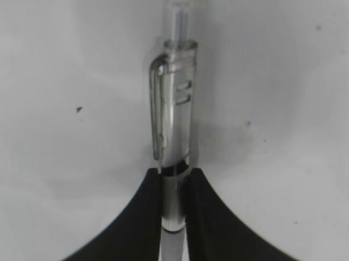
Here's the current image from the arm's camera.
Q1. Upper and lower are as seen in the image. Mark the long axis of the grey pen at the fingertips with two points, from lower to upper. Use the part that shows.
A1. (171, 231) and (175, 1)

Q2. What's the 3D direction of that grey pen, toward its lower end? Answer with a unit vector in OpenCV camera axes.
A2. (-0.02, 0.89, 0.46)

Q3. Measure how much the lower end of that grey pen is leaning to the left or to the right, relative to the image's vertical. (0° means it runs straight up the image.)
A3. Left by 1°

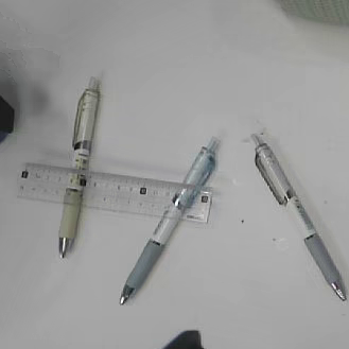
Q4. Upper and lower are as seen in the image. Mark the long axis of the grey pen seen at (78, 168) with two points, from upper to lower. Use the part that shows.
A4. (92, 77) and (64, 257)

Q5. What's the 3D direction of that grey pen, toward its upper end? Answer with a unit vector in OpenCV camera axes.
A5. (0.14, -0.97, 0.19)

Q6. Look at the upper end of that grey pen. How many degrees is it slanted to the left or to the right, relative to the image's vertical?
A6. Right by 9°

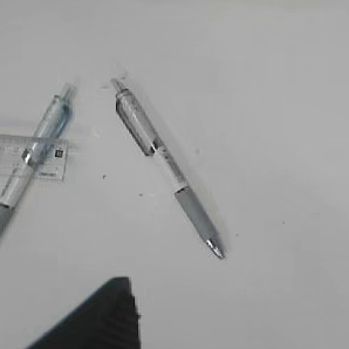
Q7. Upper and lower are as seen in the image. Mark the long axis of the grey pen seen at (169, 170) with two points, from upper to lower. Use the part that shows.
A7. (110, 80) and (225, 256)

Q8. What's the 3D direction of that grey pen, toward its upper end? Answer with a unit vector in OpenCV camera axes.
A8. (-0.52, -0.82, 0.23)

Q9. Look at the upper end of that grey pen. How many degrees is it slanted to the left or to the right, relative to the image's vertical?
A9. Left by 33°

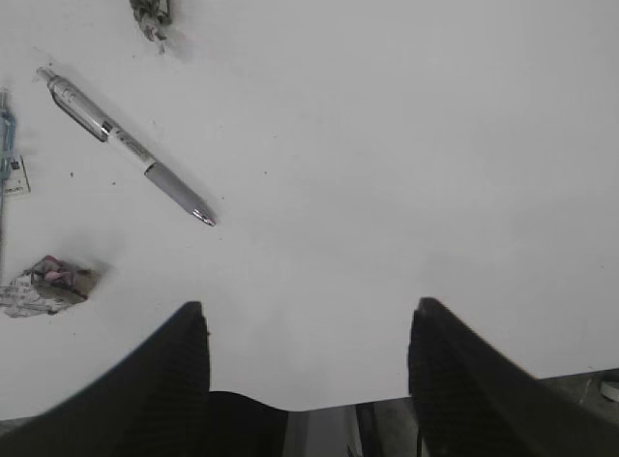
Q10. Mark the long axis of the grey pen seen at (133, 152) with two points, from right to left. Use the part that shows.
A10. (216, 222) and (36, 70)

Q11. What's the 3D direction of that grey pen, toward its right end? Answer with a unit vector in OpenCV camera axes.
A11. (0.76, 0.65, 0.07)

